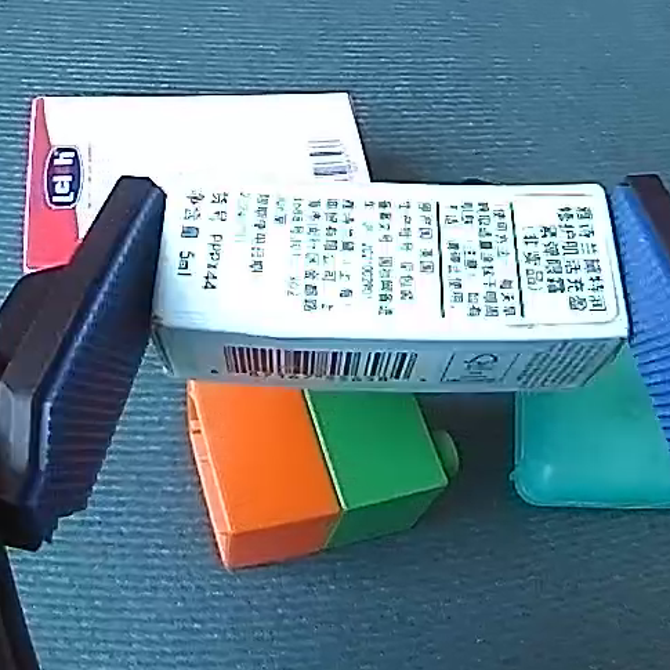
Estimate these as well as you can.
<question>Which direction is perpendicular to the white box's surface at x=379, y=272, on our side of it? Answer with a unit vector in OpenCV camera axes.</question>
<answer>(0.02, -0.40, -0.92)</answer>
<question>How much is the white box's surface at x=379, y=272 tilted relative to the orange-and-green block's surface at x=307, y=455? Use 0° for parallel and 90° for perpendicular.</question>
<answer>7°.</answer>
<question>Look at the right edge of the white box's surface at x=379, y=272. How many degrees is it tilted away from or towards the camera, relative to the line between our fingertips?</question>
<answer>3° away.</answer>
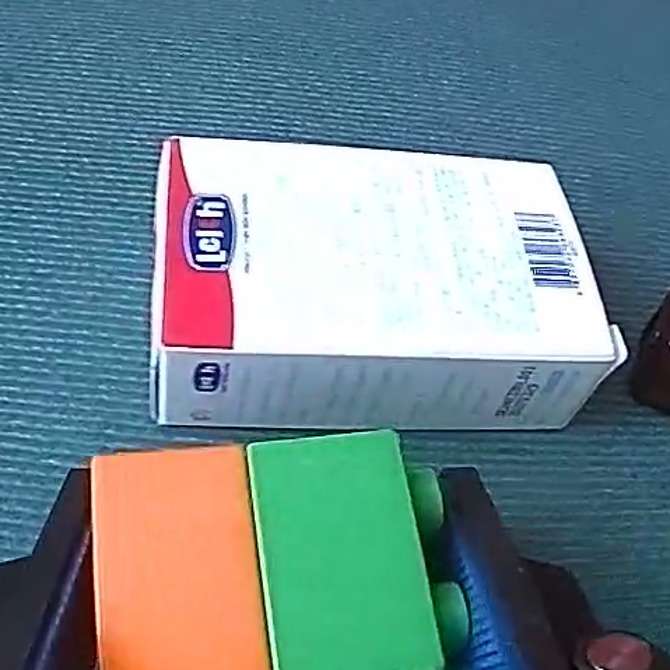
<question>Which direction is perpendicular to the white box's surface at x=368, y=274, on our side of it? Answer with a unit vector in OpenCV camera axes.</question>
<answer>(0.17, -0.55, -0.82)</answer>
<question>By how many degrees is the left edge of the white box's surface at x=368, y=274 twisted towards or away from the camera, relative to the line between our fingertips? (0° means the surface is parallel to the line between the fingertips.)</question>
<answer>5° towards.</answer>
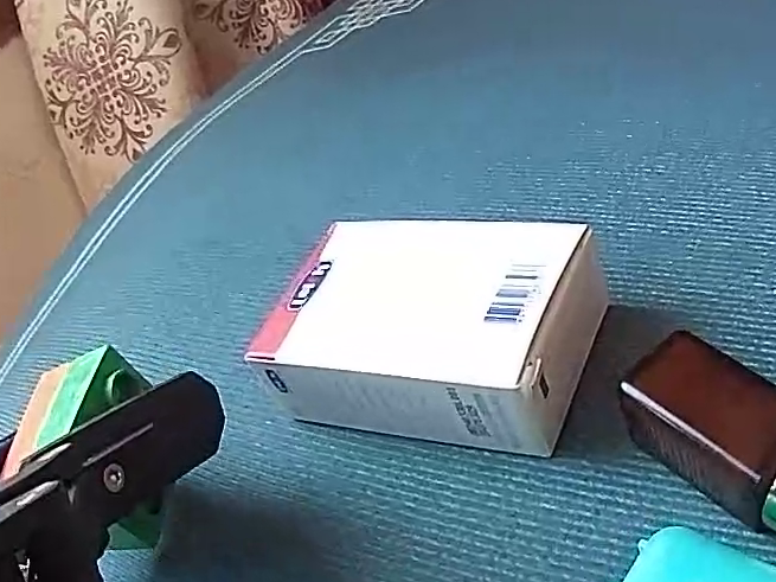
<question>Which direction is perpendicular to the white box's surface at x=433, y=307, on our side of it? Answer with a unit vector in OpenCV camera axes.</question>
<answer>(-0.40, -0.69, -0.60)</answer>
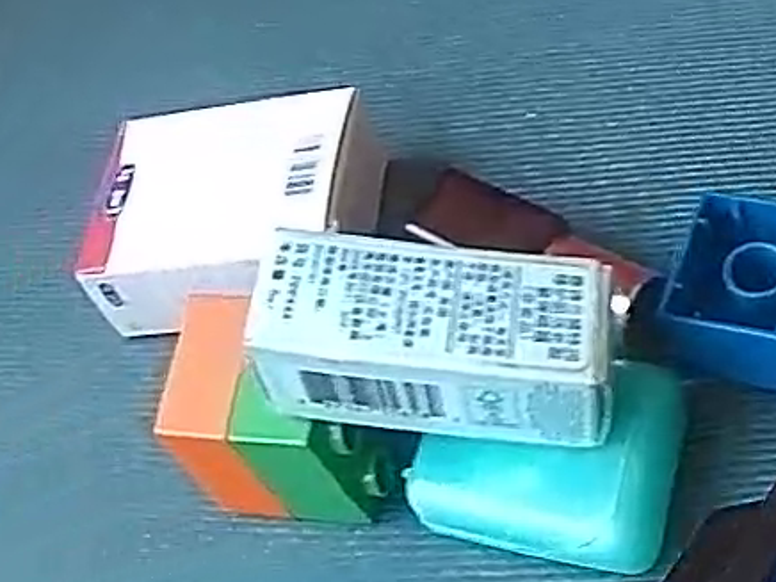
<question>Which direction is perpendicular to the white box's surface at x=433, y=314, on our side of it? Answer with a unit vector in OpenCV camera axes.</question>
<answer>(-0.11, -0.58, -0.81)</answer>
